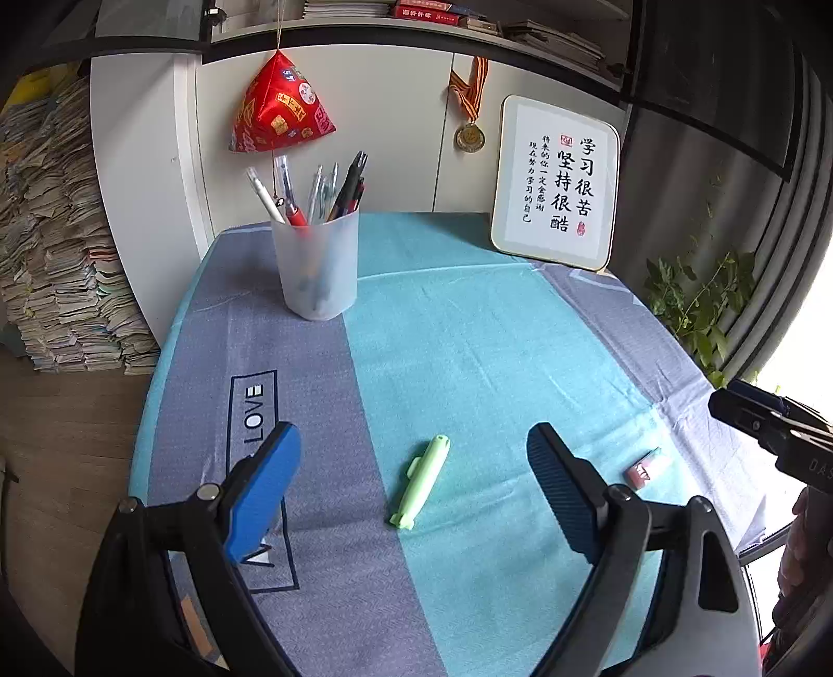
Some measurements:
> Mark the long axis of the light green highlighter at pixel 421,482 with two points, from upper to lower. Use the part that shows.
443,434 and 398,529
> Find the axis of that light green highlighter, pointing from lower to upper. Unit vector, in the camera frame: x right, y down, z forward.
x=0.39, y=-0.61, z=0.69
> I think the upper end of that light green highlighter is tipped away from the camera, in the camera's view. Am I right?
Yes.
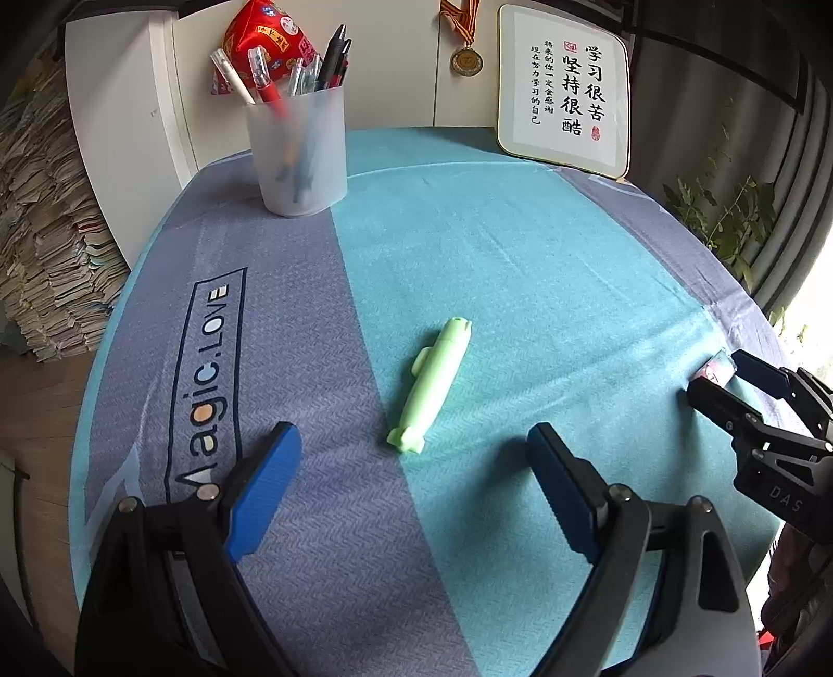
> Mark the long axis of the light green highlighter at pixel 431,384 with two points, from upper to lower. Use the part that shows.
461,316 and 399,451
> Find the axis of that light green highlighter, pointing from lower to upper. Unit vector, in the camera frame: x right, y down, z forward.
x=0.38, y=-0.71, z=0.59
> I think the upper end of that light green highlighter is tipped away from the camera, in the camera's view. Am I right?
Yes.
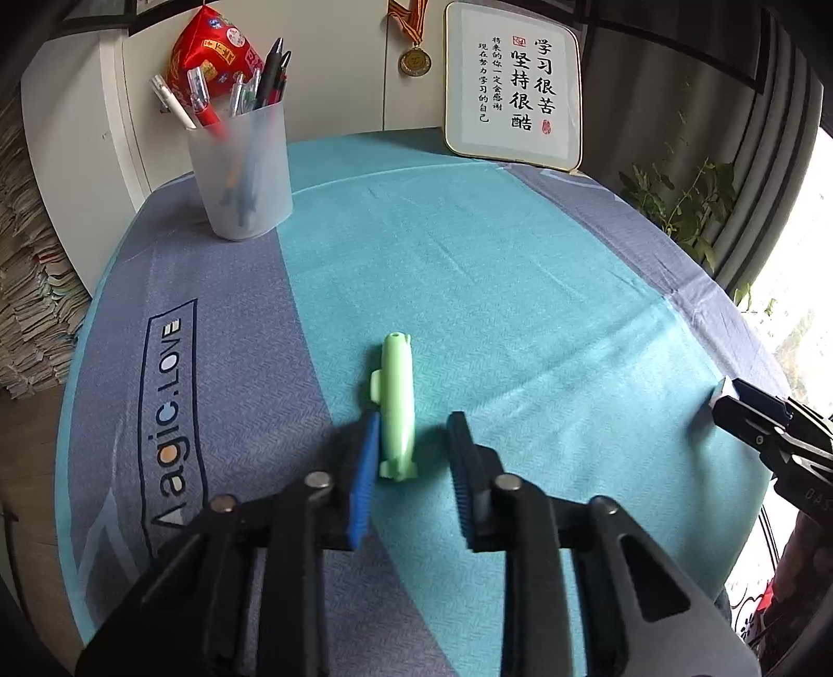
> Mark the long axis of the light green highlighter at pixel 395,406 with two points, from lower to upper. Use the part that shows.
399,480 and 393,332
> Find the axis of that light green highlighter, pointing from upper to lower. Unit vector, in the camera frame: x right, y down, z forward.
x=0.07, y=0.81, z=-0.58
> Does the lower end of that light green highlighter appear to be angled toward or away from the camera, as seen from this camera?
Toward.
